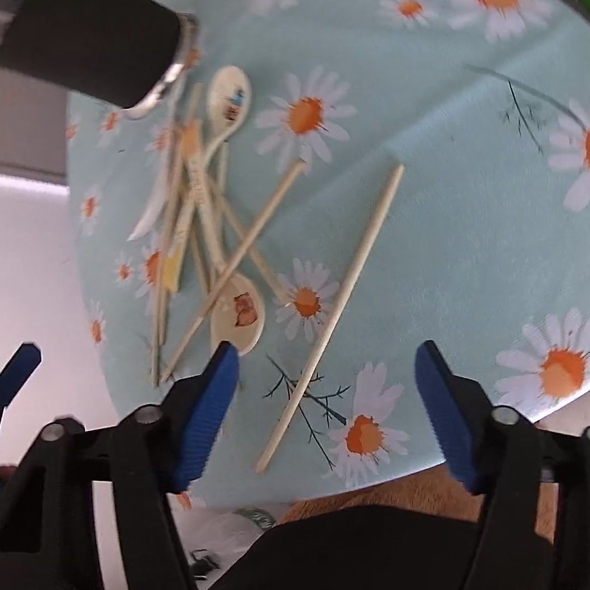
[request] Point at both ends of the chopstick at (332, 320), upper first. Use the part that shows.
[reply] (401, 163) and (258, 473)
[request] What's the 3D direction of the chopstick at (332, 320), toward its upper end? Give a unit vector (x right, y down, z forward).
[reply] [0.37, -0.89, -0.27]
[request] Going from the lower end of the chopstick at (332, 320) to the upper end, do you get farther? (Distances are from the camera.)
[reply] No
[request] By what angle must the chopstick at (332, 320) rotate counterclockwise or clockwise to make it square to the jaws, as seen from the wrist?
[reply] Turn it 23° counterclockwise
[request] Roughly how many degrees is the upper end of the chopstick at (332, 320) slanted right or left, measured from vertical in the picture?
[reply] 25° right
